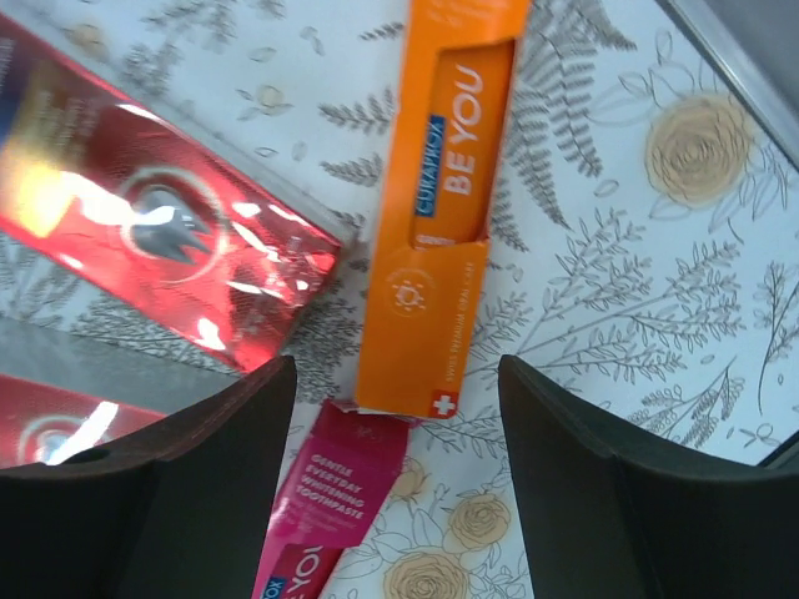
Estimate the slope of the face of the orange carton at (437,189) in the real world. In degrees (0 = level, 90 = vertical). 8°
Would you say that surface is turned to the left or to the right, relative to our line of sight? right
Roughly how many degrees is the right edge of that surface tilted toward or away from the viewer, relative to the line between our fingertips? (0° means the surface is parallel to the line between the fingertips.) away by 9°
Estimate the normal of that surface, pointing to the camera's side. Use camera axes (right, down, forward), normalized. [0.16, 0.18, -0.97]
